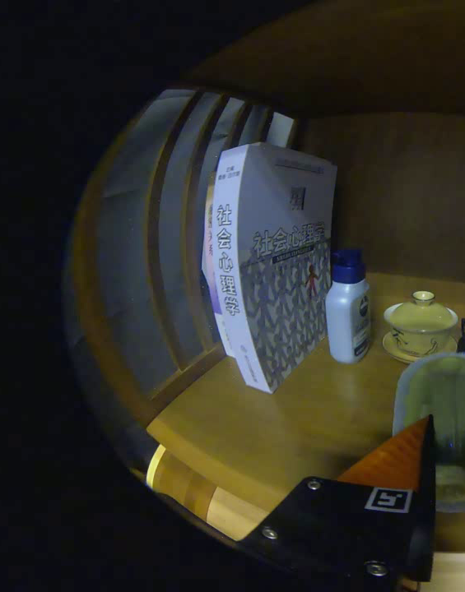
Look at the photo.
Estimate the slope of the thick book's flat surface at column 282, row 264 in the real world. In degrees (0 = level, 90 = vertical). 90 deg
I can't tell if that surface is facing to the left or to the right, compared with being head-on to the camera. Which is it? right
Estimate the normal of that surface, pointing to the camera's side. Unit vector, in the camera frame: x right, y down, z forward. x=0.68, y=0.10, z=-0.72
